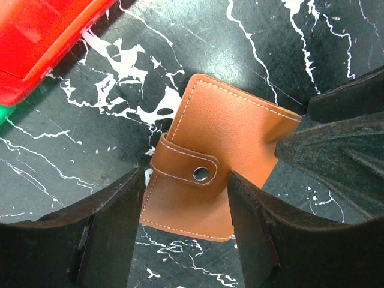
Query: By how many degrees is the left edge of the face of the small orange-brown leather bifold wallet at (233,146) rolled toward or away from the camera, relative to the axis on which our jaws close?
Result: 7° toward the camera
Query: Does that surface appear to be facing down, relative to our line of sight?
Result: yes
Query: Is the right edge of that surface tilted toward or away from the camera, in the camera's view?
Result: away from the camera
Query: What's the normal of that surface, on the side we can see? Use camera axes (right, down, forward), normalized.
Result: (0.12, 0.40, -0.91)
